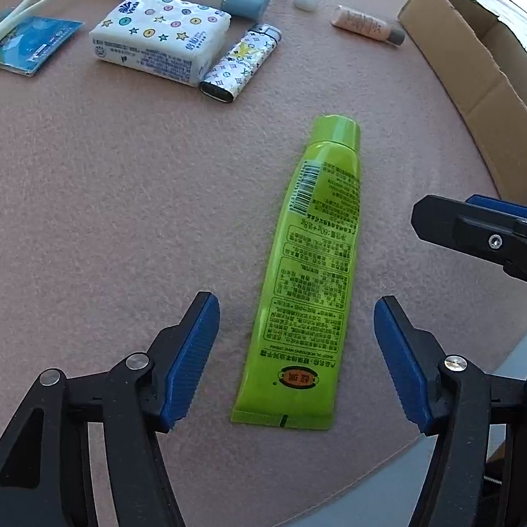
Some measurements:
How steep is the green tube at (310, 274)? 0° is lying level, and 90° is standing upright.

6 degrees

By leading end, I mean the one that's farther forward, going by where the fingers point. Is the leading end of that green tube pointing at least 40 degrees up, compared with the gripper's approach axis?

yep

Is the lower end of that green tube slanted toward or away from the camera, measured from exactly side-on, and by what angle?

14 degrees toward the camera

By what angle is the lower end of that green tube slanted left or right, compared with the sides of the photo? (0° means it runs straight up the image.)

11 degrees left

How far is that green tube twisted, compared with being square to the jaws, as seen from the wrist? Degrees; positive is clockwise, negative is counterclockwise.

14

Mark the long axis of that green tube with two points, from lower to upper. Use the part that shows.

(277, 431) and (338, 115)

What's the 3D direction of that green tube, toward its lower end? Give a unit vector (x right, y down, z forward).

[-0.22, 0.96, -0.19]

